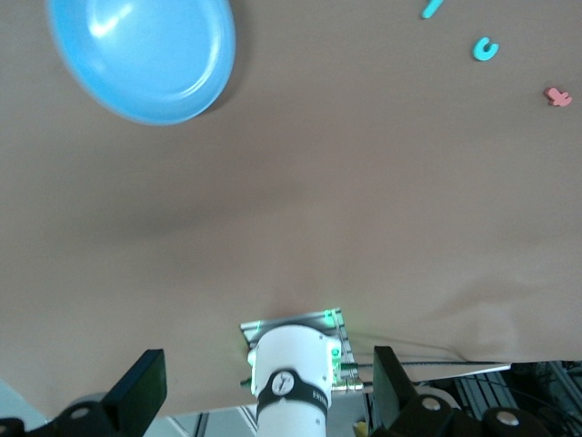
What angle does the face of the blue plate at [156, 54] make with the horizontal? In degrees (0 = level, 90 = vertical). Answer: 2°
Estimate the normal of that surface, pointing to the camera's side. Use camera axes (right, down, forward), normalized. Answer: x=-0.02, y=0.50, z=-0.86
